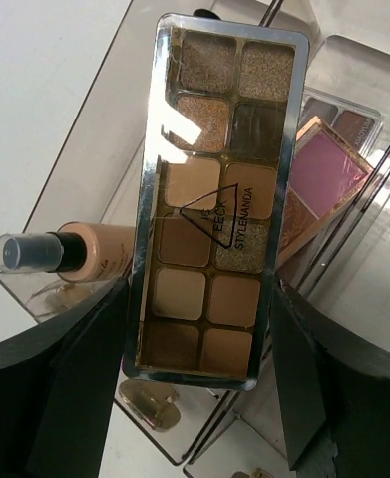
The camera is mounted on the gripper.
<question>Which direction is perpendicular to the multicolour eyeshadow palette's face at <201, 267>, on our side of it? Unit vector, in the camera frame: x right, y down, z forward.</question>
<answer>(-0.06, 0.04, -1.00)</answer>
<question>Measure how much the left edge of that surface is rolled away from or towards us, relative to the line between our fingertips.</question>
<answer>0 deg</answer>
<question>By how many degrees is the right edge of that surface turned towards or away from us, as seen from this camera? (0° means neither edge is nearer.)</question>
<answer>towards by 2 deg</answer>
